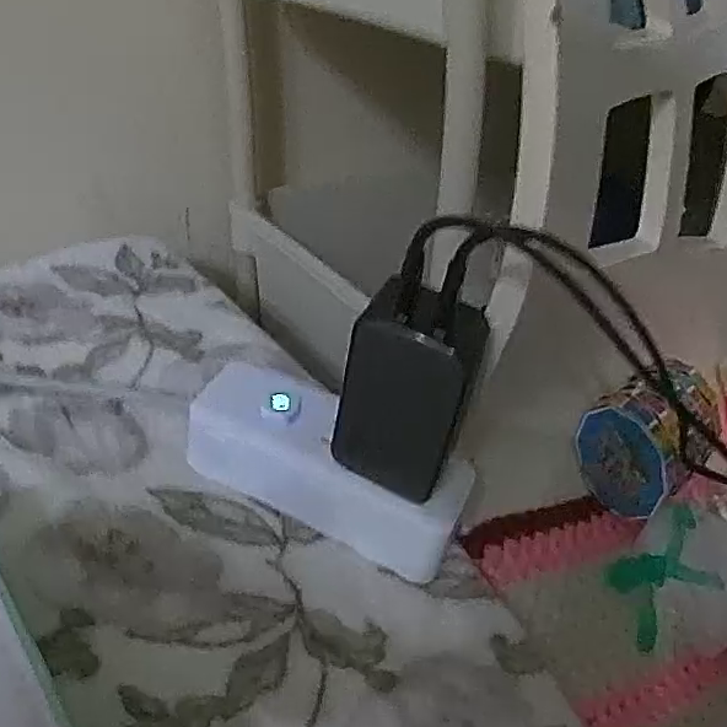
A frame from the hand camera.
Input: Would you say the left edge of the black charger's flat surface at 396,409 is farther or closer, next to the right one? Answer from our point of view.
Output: Farther.
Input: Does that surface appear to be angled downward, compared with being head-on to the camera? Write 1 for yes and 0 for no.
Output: 1
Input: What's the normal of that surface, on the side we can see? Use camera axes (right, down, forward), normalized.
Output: (-0.34, 0.49, -0.81)
